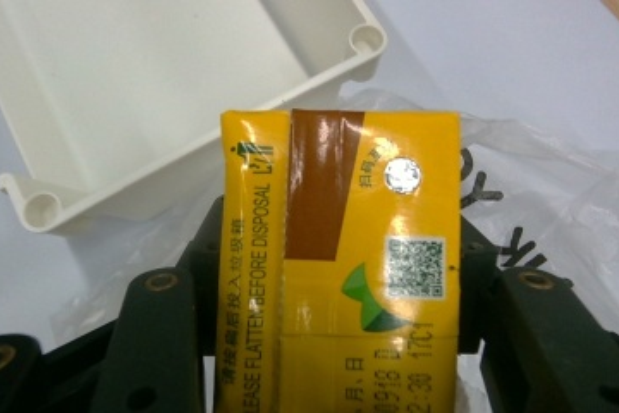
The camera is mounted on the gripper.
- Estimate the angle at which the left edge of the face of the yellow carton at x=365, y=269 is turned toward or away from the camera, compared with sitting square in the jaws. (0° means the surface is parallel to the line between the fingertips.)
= 2 deg away from the camera
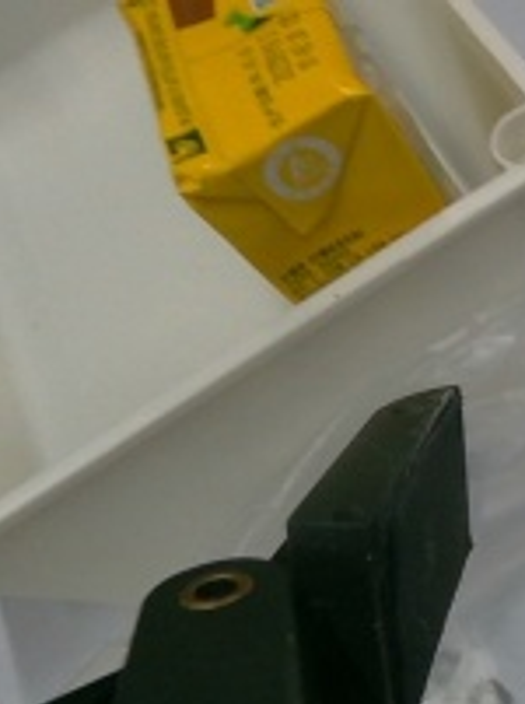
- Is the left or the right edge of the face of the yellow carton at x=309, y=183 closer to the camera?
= the left edge
